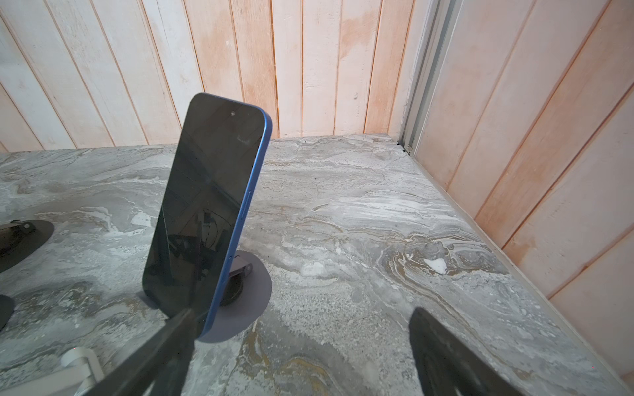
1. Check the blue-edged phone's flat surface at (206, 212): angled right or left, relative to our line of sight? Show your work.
Normal (right, down, forward): (-0.34, -0.04, -0.94)
Result: left
